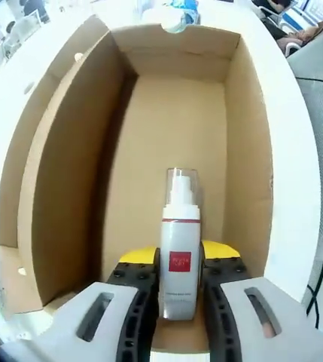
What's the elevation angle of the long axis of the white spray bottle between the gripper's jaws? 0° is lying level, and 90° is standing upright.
12 degrees

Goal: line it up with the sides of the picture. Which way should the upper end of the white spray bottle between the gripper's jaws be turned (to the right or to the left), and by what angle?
Turn it left by 2 degrees

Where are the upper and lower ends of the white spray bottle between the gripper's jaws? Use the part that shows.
(x=182, y=168) and (x=176, y=320)

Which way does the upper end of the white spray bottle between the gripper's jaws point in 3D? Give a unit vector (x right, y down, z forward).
x=0.07, y=-0.93, z=0.37

